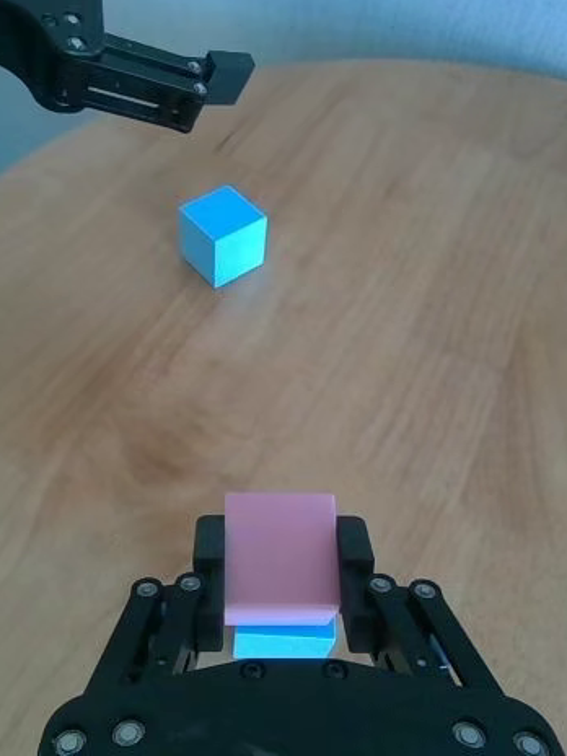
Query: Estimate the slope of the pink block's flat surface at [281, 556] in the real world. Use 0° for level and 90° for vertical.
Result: 3°.
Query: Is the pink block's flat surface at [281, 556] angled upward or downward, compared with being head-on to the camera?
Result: Up.
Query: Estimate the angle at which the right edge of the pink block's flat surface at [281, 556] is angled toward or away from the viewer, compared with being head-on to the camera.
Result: 3° away.
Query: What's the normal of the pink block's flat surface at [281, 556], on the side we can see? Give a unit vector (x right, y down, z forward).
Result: [0.05, -0.59, -0.80]
